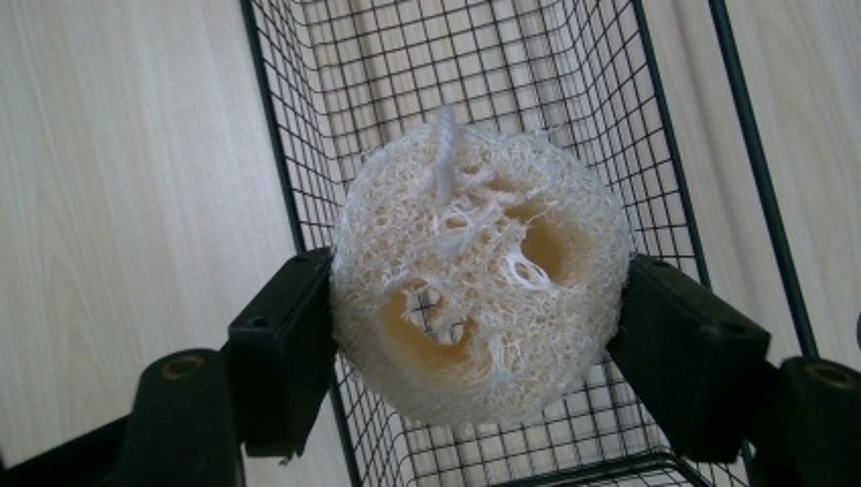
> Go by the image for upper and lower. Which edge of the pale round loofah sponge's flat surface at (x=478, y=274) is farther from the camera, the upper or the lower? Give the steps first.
Normal (right, down, forward): [0.02, 0.12, -0.99]
Result: lower
